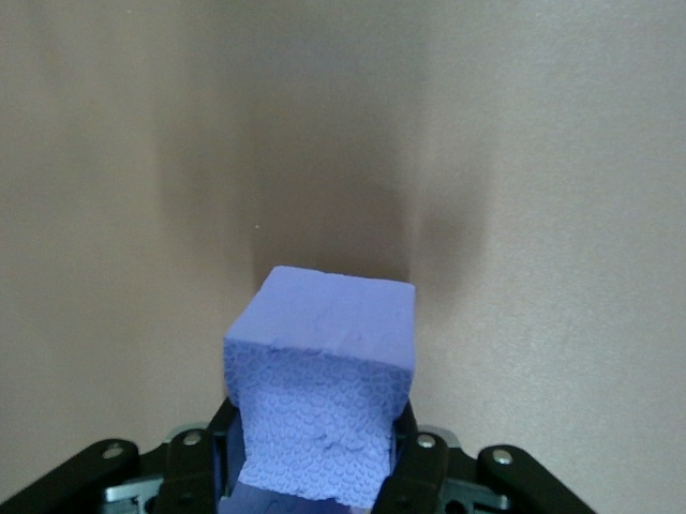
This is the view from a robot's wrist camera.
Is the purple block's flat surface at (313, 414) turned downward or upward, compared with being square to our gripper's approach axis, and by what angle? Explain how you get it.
Normal (right, down, forward): (-0.14, 0.27, -0.95)
Fingers: (0.01, -0.08, 1.00)
Result: 11° downward
